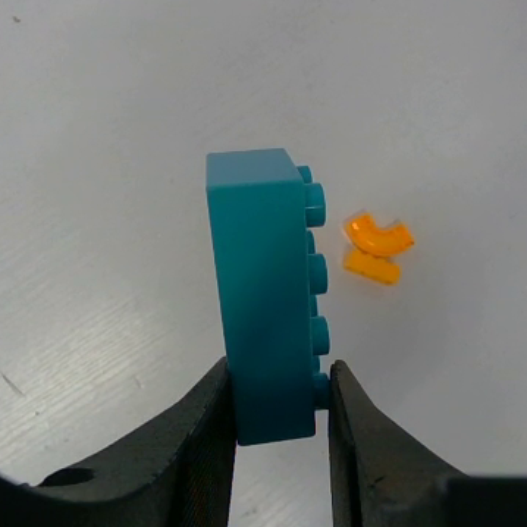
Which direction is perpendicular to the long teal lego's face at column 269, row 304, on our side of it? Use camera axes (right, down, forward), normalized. x=0.09, y=0.36, z=-0.93
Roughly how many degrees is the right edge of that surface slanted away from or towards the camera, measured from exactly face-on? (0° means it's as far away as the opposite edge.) Away by 6 degrees
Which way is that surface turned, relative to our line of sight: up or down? Down
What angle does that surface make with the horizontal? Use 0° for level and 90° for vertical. 28 degrees
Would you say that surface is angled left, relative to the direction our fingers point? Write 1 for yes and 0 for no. 0
